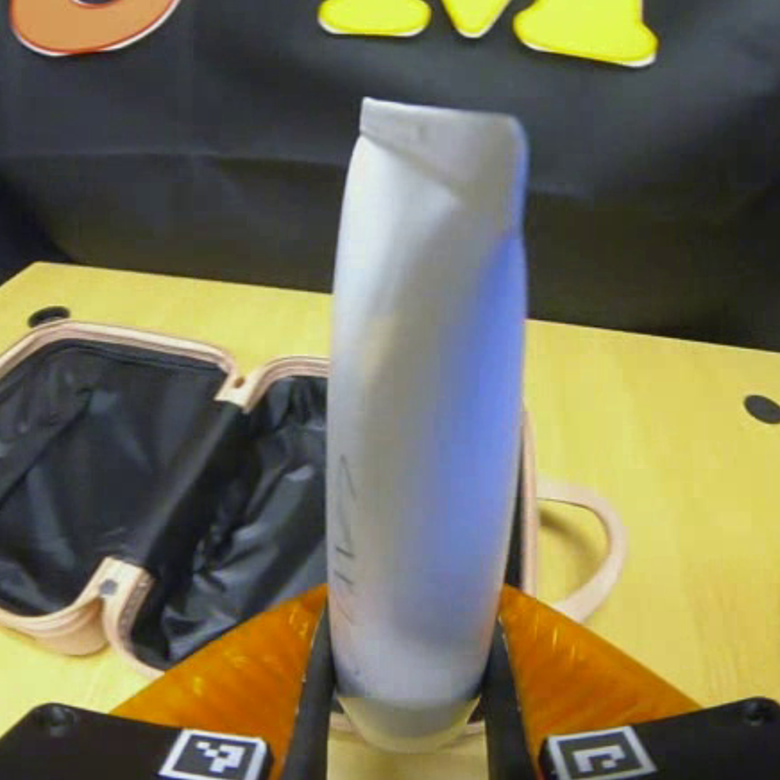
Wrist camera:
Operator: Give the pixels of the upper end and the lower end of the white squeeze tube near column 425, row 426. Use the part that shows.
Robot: column 449, row 101 and column 398, row 749
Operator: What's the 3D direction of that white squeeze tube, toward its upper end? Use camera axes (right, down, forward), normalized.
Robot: x=0.05, y=-0.96, z=-0.29
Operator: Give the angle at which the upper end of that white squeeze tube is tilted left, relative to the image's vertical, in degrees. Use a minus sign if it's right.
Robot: -4
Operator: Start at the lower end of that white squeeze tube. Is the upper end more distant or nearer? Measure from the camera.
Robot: Nearer
